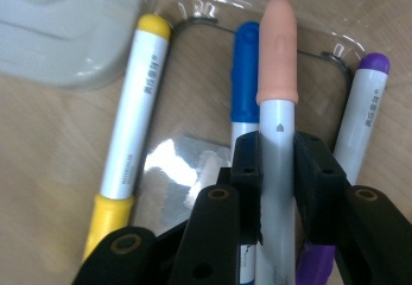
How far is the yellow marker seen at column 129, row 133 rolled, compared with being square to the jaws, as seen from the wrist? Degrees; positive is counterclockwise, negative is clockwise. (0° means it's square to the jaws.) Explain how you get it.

Ends: upper column 156, row 15; lower column 101, row 258
Axis, lower to upper (right, down, forward): [0.24, -0.96, -0.14]
Fingers: [0.16, -0.31, 0.94]
Result: -15

